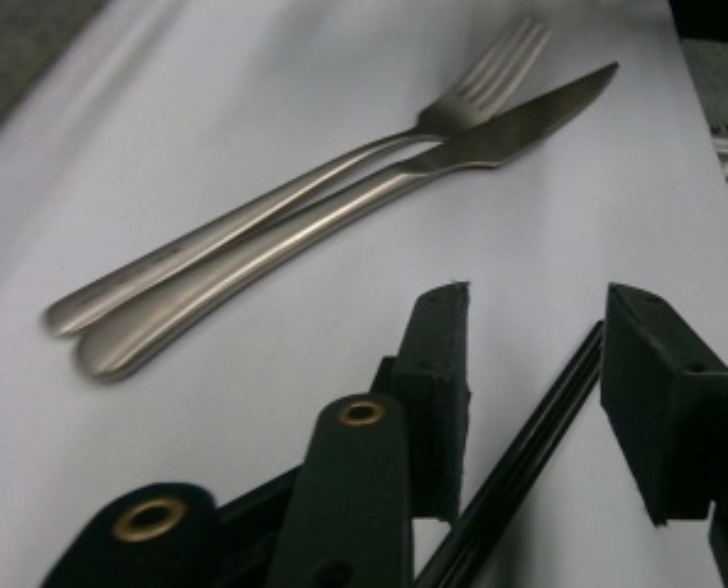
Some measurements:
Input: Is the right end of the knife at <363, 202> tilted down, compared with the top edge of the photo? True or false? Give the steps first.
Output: Ends: right <620, 74>; left <70, 350>
Result: False
